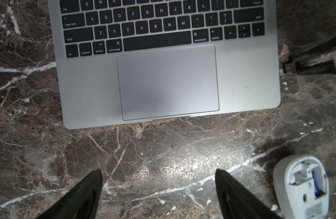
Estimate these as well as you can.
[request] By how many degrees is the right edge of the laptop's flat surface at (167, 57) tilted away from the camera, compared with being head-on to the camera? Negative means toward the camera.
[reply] 3
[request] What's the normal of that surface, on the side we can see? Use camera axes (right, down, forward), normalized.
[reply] [0.06, 0.10, -0.99]
